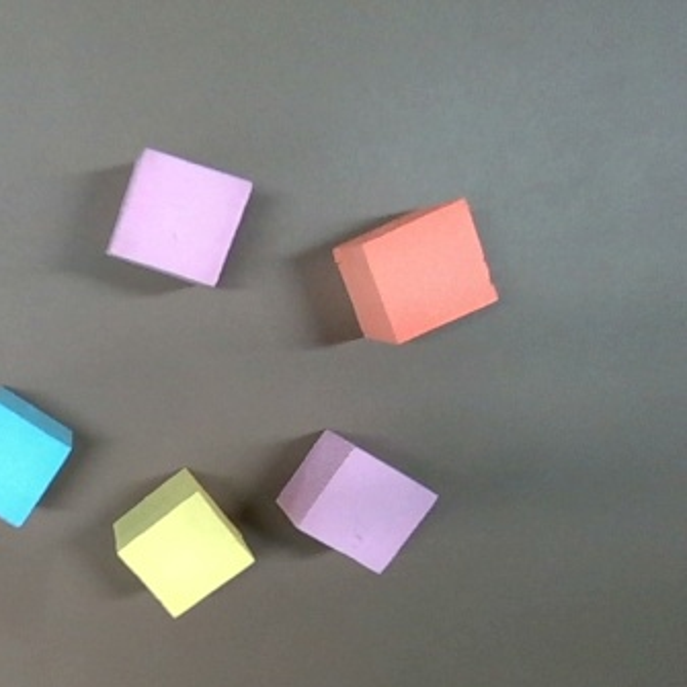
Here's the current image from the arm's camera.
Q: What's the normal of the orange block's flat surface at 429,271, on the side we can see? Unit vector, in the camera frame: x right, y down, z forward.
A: (0.29, 0.10, -0.95)
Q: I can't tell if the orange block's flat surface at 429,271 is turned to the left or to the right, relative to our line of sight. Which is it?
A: right
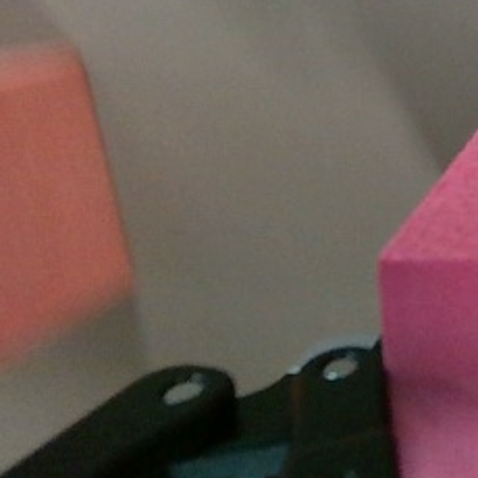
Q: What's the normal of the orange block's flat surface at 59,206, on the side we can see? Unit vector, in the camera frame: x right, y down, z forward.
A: (0.82, -0.04, -0.56)
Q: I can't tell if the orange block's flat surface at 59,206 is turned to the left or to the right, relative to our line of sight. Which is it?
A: right
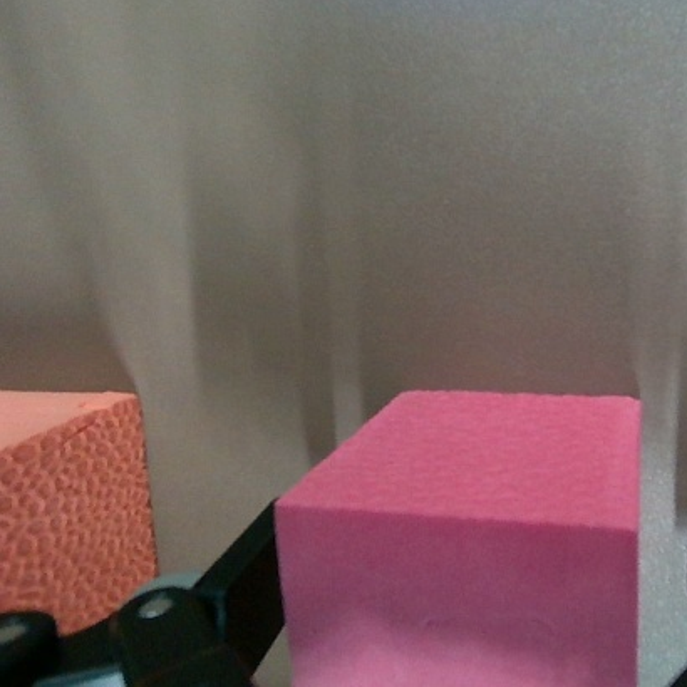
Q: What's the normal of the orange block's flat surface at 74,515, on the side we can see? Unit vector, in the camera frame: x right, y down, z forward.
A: (0.91, 0.03, -0.41)
